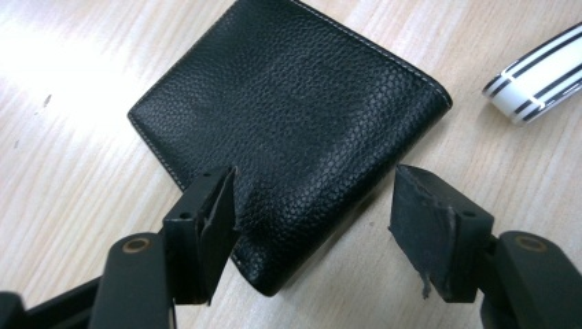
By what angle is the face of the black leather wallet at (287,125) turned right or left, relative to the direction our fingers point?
21 degrees left

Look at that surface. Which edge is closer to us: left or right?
Right

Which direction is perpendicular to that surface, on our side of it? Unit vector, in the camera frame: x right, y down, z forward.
[-0.30, -0.27, -0.91]

